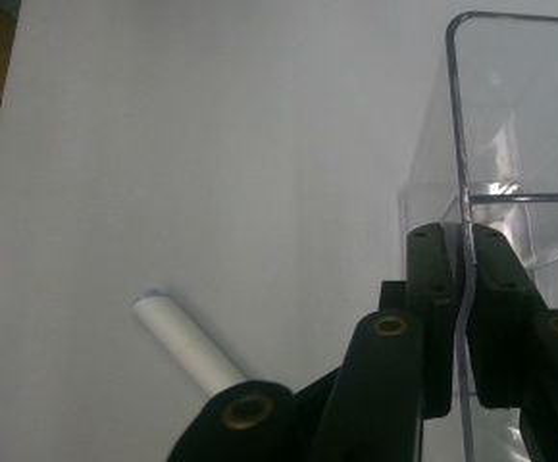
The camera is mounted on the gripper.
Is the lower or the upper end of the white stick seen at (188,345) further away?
upper
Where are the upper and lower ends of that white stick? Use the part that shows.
(142,295) and (232,392)
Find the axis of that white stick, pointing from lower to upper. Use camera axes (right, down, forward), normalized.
[-0.66, -0.69, 0.29]
